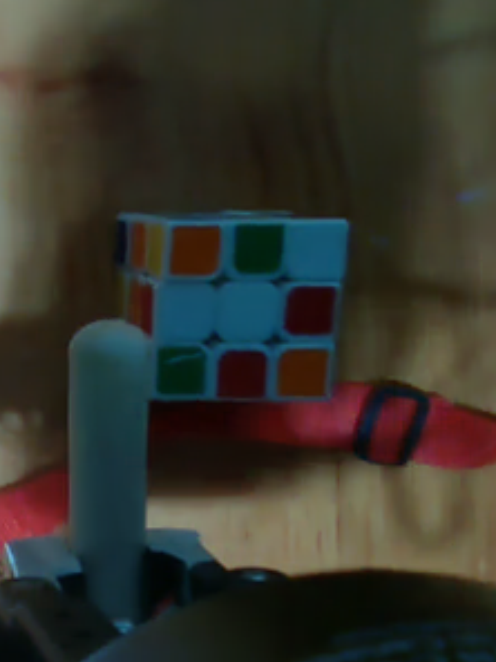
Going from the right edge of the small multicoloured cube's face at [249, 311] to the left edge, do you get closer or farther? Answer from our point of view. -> Closer
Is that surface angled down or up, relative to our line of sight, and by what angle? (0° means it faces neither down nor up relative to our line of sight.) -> Down by 10°
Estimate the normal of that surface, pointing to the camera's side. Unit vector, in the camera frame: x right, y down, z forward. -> (0.33, 0.18, -0.93)
